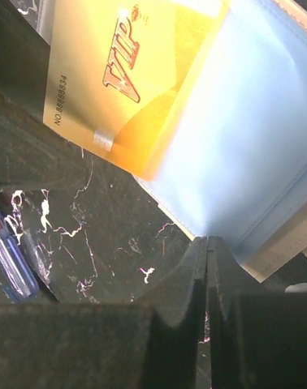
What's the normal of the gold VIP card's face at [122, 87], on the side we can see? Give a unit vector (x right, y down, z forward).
[-0.35, 0.59, -0.73]

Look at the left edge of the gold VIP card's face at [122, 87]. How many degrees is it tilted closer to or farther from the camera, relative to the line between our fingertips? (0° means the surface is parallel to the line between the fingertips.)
Farther from the camera by 14 deg

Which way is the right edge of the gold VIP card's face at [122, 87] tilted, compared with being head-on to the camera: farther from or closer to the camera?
Closer to the camera

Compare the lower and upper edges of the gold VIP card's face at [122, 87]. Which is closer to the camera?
The upper edge

